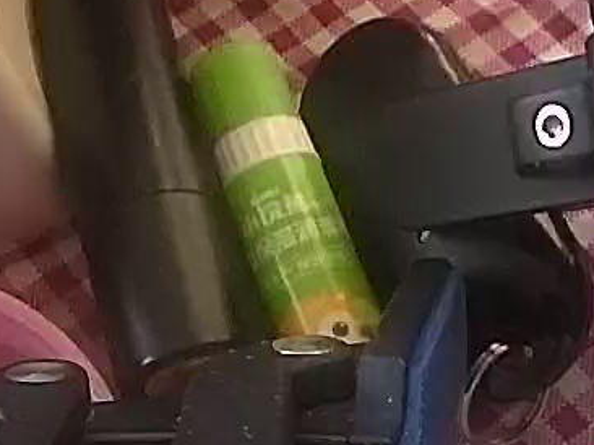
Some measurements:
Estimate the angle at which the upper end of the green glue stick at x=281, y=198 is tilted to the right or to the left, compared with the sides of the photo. 20° left
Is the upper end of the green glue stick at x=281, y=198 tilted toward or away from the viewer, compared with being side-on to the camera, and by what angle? 28° away
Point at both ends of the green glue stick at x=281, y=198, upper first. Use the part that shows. x=225, y=43 and x=340, y=352
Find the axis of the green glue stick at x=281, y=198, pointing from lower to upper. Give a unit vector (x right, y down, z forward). (-0.31, -0.84, 0.45)
